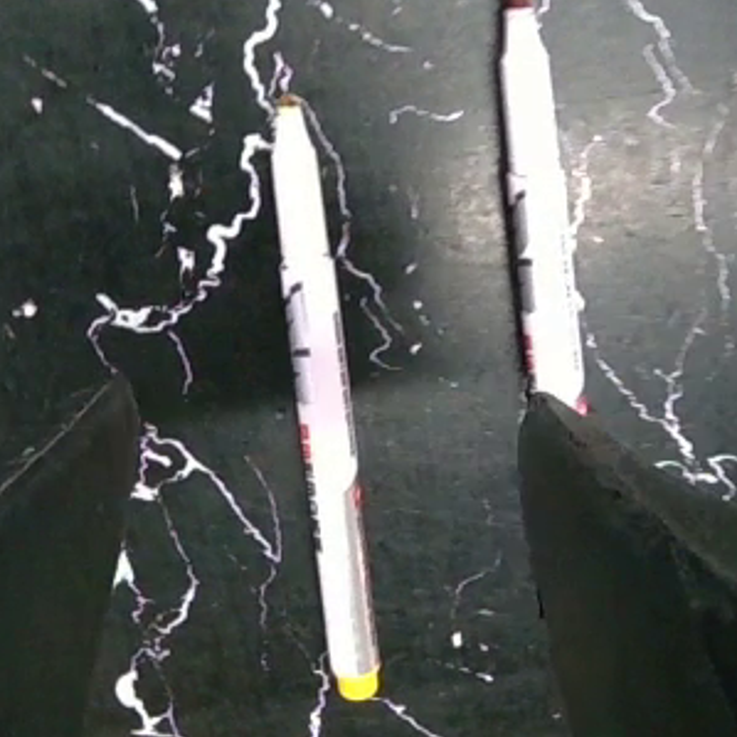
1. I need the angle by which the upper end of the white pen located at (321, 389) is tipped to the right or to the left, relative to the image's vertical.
7 degrees to the left.
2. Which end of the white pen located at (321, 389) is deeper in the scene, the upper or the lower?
The lower end.
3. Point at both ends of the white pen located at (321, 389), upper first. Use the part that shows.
(286, 97) and (359, 700)
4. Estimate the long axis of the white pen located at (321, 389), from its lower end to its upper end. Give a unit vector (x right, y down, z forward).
x=-0.09, y=-0.92, z=-0.39
